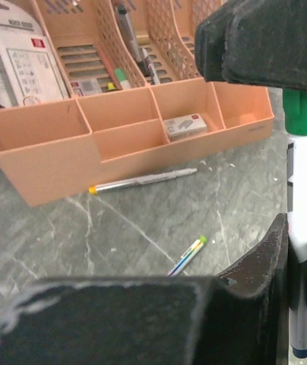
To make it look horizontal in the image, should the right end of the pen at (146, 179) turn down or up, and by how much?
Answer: turn it down by 10 deg
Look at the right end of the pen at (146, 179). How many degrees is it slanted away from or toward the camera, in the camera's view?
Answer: away by 3 deg
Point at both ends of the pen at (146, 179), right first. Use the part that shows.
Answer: (197, 170) and (88, 190)
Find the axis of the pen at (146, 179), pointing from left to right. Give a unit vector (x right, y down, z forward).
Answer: x=0.98, y=-0.21, z=0.06
